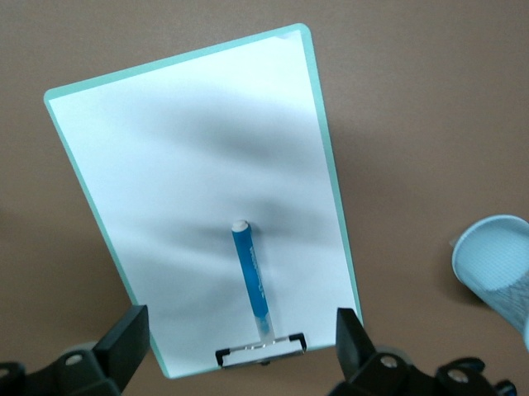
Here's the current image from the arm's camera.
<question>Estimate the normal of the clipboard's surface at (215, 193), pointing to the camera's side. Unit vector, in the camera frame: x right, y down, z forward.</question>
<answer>(0.01, 0.29, -0.96)</answer>
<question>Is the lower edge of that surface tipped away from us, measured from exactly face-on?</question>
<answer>Yes</answer>
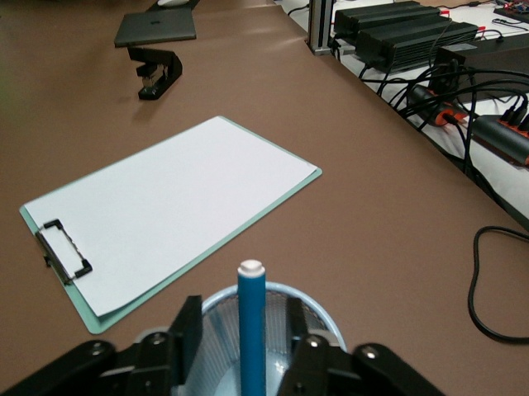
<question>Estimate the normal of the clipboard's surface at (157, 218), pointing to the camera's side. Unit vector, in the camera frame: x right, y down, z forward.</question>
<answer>(-0.03, -0.74, -0.67)</answer>
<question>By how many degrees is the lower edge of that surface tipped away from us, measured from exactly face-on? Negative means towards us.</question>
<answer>-46</answer>
